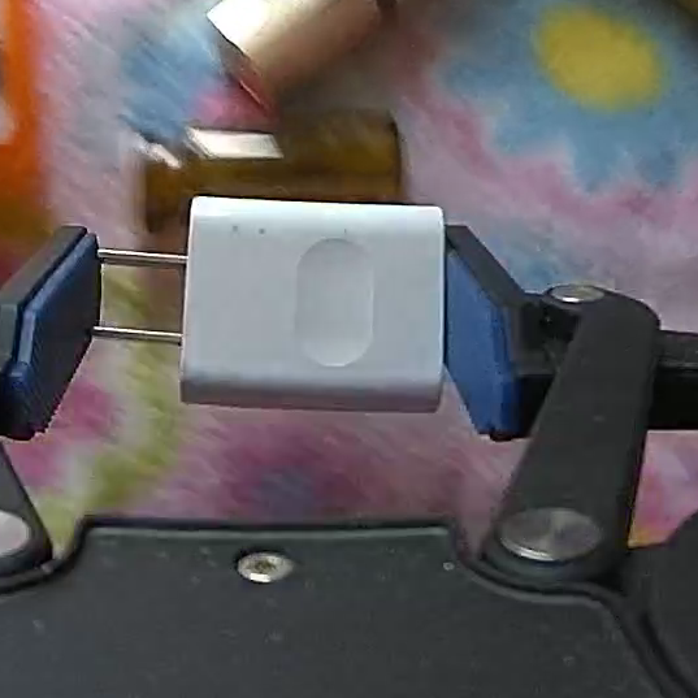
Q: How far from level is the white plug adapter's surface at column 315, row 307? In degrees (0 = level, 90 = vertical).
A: 7 degrees.
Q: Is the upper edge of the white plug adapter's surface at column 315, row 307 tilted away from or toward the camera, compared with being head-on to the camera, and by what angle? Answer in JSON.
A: {"direction": "away", "degrees": 2}
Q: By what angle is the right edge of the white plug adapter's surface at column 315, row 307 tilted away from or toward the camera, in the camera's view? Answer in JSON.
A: {"direction": "away", "degrees": 3}
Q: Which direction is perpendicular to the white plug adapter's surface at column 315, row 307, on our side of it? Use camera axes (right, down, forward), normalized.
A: [0.09, 0.00, -1.00]
